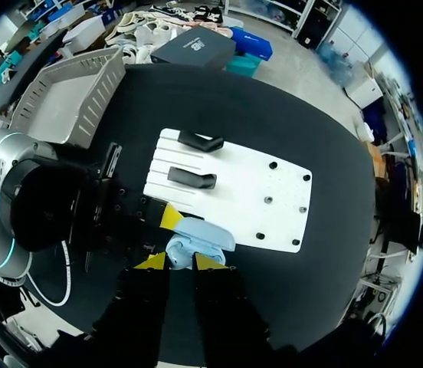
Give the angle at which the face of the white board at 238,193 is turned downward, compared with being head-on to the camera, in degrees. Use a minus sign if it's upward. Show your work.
Normal (right, down, forward): x=0.12, y=-0.14, z=-0.98
Result: -5
